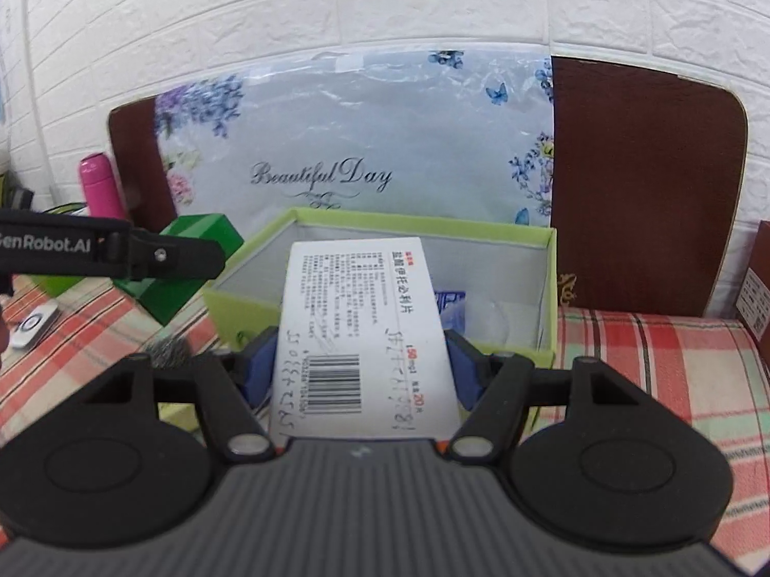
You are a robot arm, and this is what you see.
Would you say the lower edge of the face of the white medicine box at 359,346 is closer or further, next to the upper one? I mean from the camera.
Closer
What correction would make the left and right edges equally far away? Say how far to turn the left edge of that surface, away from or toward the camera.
Turn it toward the camera by 4 deg
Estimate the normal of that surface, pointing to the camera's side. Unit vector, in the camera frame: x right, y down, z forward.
[-0.01, -0.71, -0.71]
